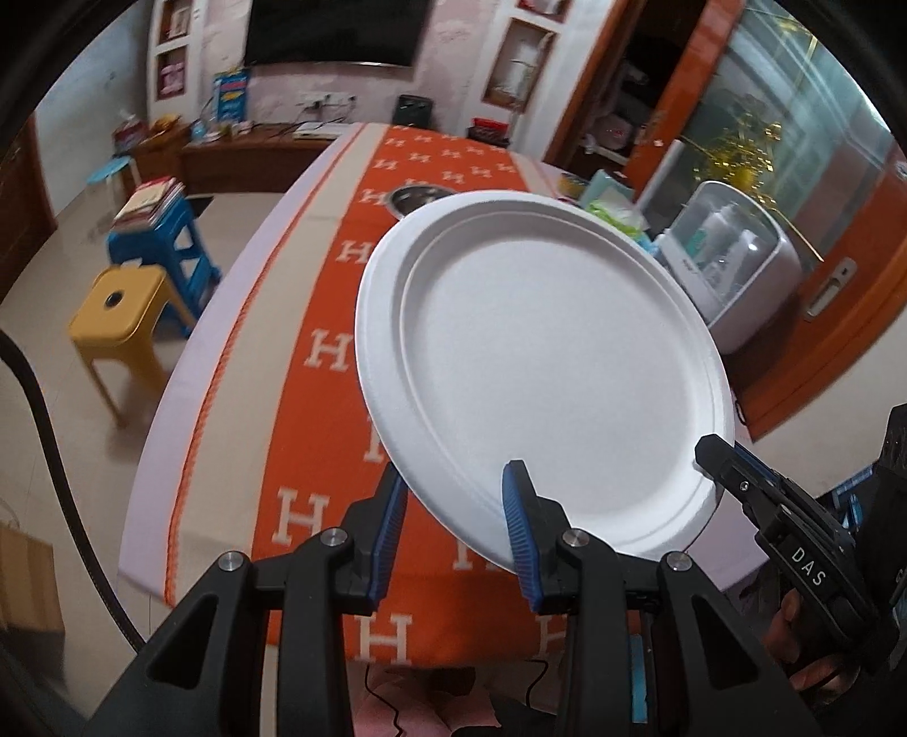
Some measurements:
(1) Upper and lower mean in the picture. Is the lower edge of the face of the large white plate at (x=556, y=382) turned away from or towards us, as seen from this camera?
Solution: towards
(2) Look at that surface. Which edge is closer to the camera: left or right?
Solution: left
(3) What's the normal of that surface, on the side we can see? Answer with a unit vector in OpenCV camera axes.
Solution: x=0.23, y=-0.45, z=-0.86
